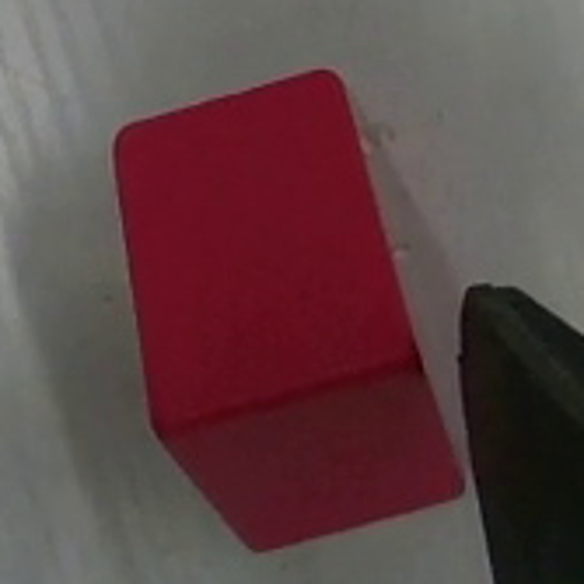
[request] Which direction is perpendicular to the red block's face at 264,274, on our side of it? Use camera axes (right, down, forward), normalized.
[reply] (-0.18, -0.29, -0.94)
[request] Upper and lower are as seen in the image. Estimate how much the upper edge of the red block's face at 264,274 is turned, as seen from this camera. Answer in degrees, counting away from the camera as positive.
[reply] 18
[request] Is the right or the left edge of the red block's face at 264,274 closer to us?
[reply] right
